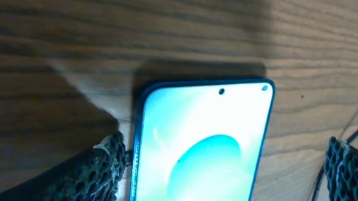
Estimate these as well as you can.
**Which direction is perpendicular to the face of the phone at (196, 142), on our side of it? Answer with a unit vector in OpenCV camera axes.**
x=0.43, y=0.36, z=-0.83

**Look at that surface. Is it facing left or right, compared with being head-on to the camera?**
Right

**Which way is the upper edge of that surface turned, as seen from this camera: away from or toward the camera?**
Toward

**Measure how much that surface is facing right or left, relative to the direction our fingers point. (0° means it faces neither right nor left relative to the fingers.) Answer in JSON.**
{"direction": "right", "degrees": 36}

